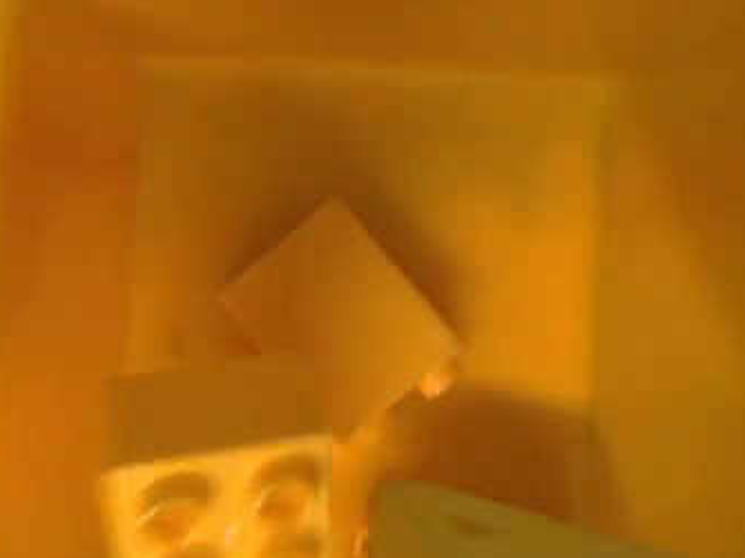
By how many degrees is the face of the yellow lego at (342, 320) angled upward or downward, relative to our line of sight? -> 6 degrees downward.
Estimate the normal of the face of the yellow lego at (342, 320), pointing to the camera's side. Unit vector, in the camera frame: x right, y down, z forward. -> x=0.03, y=0.06, z=-1.00
